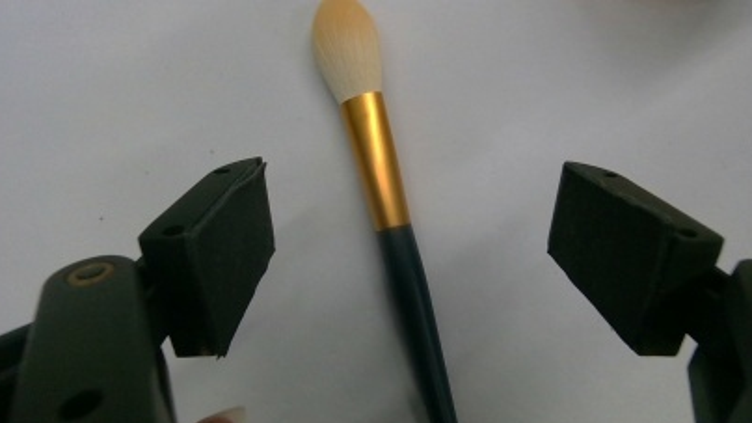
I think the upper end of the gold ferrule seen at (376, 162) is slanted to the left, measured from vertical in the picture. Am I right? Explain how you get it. Ends: upper (359, 94); lower (393, 227)
Result: yes
